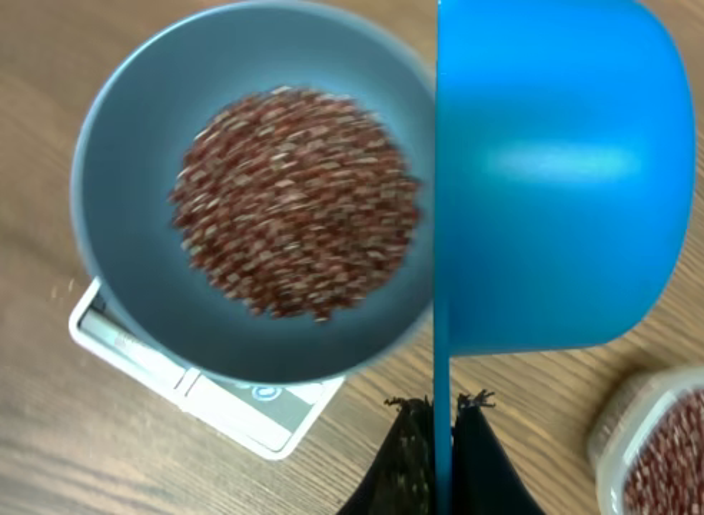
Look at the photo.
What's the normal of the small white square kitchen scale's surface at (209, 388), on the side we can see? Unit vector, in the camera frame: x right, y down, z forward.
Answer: (-0.15, 0.12, -0.98)
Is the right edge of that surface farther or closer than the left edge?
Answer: closer
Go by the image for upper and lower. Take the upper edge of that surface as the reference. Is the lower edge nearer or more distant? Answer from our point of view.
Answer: more distant
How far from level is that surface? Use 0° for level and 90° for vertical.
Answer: 6 deg
